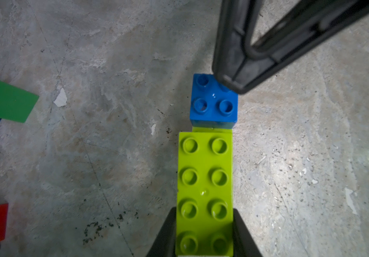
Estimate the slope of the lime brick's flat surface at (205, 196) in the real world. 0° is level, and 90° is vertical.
1°
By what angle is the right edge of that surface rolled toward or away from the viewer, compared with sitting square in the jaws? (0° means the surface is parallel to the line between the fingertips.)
0°
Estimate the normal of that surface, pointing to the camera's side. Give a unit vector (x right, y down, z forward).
x=-0.13, y=-0.19, z=-0.97
